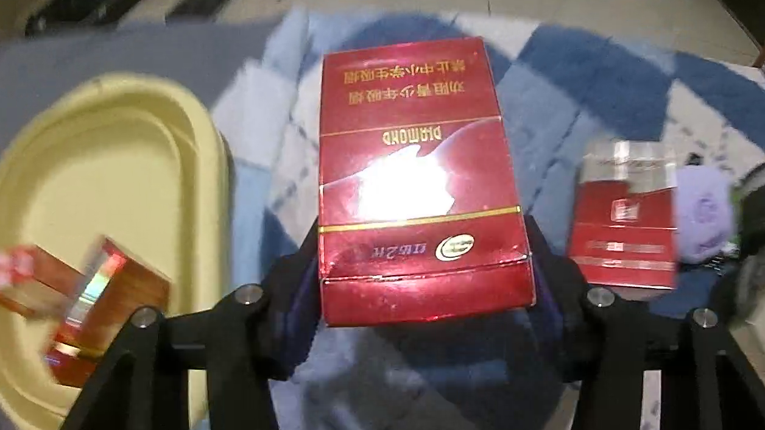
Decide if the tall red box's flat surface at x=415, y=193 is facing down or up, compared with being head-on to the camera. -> up
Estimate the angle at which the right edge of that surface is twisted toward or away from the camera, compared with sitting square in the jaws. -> 2 degrees toward
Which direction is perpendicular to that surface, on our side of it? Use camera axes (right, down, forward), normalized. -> [-0.12, -0.28, -0.95]
